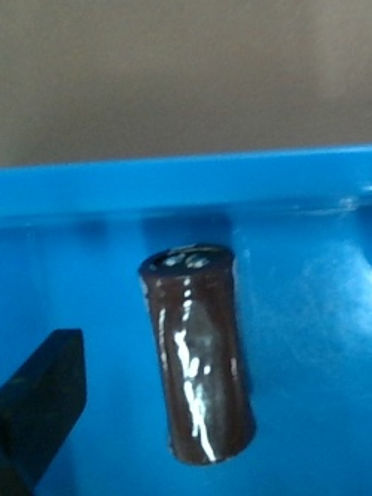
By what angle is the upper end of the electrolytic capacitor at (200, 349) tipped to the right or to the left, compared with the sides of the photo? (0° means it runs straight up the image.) left by 9°
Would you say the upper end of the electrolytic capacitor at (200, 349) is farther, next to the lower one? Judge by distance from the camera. no
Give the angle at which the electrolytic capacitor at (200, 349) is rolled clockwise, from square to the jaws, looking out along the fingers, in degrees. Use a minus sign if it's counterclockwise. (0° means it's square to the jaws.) -6
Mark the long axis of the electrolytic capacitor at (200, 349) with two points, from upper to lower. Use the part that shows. (184, 247) and (217, 463)
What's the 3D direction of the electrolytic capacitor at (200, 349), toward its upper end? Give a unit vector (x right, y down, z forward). (-0.16, -0.95, -0.25)
